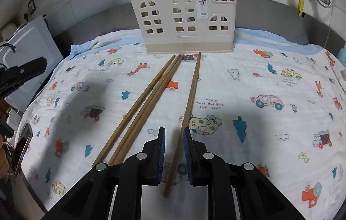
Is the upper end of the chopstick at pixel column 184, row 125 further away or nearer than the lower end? Further away.
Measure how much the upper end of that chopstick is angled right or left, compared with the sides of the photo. 14° right.
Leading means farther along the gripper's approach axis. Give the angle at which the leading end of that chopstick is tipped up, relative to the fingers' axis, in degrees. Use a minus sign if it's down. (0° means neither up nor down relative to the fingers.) 38
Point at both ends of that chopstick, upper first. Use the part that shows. column 200, row 52 and column 164, row 197
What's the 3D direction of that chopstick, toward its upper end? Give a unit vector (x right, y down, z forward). [0.25, -0.82, 0.51]
